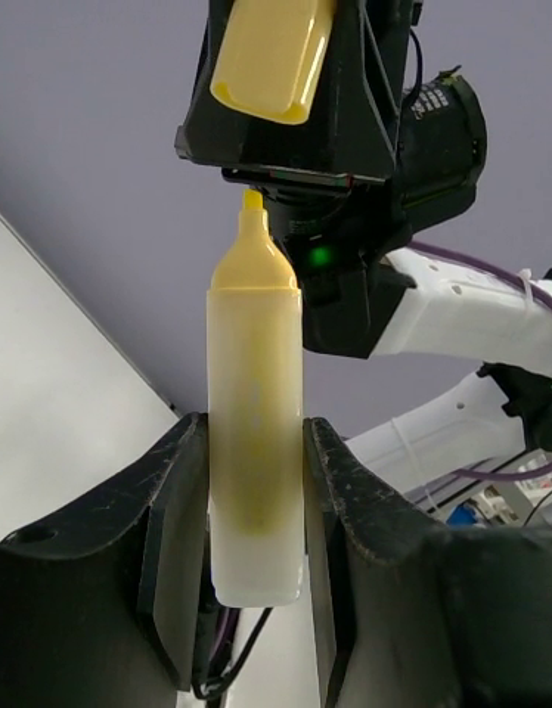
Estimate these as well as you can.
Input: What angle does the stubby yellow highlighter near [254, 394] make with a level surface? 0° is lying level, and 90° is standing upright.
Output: 35 deg.
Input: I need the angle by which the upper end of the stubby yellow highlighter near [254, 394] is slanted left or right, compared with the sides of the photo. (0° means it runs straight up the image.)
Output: Left by 1 deg.
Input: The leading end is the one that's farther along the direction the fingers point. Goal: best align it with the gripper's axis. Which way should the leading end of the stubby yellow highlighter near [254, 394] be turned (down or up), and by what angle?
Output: Turn it down by 43 deg.
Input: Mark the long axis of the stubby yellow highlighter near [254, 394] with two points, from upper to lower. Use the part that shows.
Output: [250, 191] and [259, 606]
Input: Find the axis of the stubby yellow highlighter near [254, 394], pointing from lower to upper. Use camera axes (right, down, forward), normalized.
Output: [-0.02, -1.00, -0.06]
